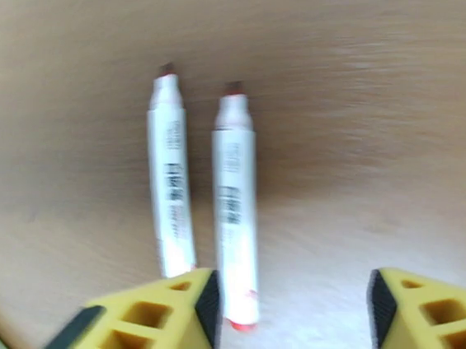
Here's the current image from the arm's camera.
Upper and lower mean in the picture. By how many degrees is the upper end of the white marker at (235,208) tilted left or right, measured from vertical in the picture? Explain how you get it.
Ends: upper (232,82); lower (244,330)
Result: left by 3°

